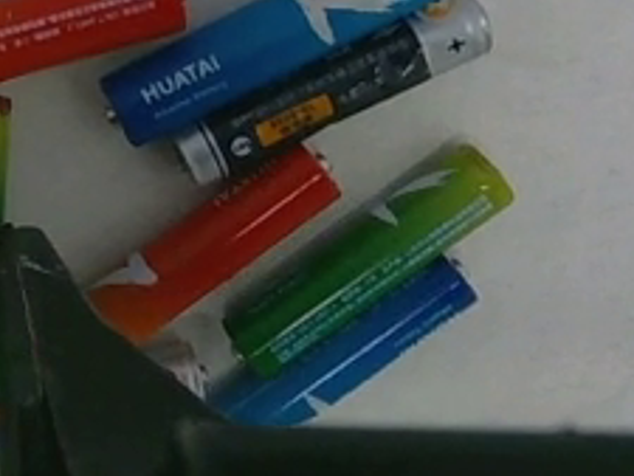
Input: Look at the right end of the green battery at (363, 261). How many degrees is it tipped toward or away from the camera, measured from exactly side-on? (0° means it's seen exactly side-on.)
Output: away by 1 degree
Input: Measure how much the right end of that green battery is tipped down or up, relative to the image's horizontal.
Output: up by 36 degrees
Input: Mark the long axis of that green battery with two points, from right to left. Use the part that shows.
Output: (494, 166) and (238, 351)
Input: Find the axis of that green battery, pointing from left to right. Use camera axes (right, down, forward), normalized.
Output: (0.80, -0.60, 0.00)
